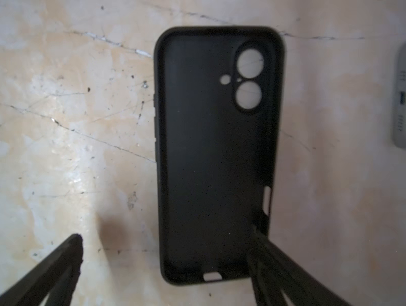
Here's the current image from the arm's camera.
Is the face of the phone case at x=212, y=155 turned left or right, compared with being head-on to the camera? right
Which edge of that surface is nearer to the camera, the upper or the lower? upper
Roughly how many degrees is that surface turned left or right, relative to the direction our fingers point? 6 deg right
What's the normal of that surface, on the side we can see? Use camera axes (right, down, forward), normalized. x=0.32, y=0.17, z=-0.93
